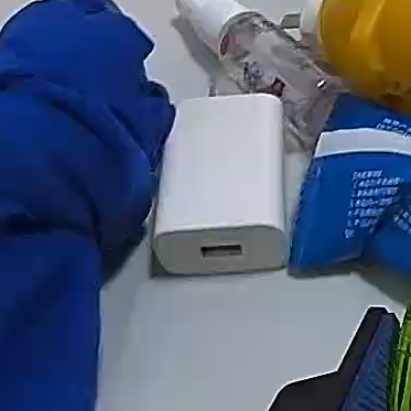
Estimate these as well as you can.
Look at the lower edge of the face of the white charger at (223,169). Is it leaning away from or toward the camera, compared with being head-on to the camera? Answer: Toward
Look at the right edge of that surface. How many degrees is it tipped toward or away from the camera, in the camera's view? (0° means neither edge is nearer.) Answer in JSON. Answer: {"direction": "toward", "degrees": 11}
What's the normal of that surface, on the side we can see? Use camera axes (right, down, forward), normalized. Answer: x=-0.18, y=-0.60, z=-0.78
